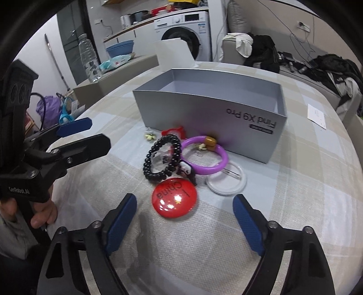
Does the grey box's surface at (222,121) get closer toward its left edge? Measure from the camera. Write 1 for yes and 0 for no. 0
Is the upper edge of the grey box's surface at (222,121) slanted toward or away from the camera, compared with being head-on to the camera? toward the camera
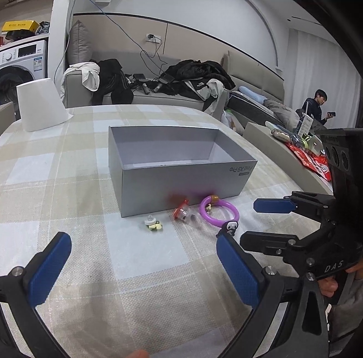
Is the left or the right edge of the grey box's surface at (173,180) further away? the right edge
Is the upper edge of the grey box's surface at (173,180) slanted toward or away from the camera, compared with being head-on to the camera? toward the camera
